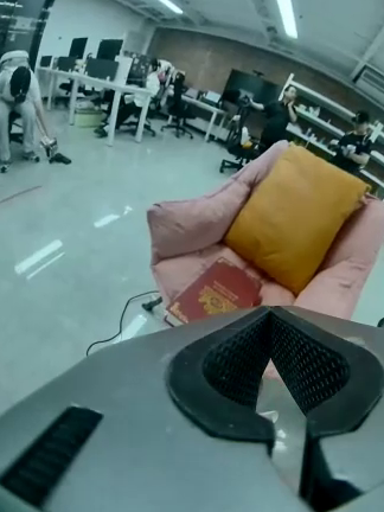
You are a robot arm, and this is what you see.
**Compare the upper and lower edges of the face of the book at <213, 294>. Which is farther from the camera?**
the upper edge

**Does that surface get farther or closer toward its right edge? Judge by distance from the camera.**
farther

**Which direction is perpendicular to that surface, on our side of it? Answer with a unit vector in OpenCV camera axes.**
[0.22, -0.64, -0.74]

